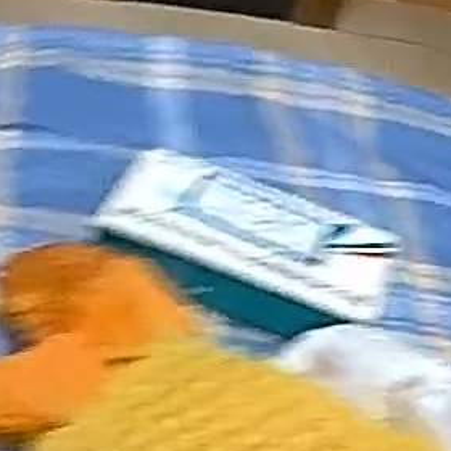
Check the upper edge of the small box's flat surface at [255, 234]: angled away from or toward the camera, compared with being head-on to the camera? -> Away.
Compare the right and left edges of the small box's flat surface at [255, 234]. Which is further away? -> Right.
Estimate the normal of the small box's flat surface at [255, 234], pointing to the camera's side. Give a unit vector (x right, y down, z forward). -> (0.24, -0.78, -0.59)
